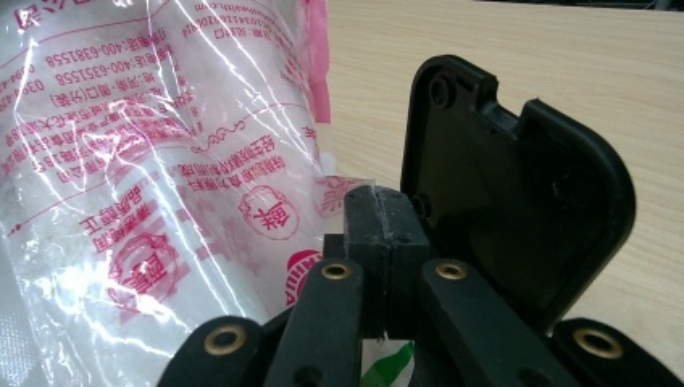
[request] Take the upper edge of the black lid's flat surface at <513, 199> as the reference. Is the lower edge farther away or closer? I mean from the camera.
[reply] farther away
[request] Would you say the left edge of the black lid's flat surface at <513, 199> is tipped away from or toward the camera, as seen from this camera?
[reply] away
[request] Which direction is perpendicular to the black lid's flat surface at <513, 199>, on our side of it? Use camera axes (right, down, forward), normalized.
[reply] (-0.92, 0.30, -0.25)
